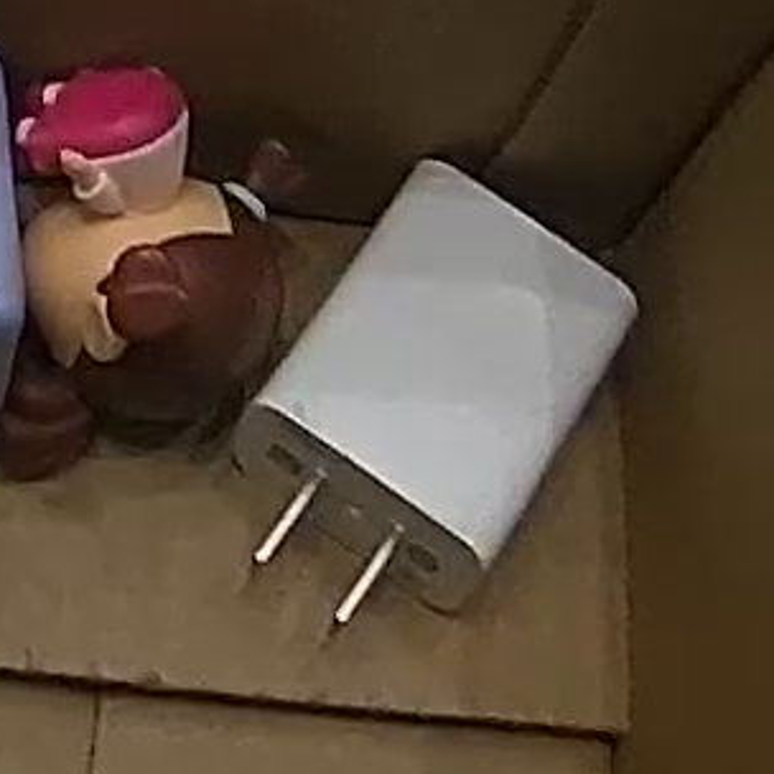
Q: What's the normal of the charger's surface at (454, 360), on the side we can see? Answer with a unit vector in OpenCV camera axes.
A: [0.25, -0.40, -0.88]
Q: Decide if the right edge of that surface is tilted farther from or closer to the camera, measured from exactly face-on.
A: farther from the camera
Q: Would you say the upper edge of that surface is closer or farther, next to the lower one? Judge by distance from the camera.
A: farther
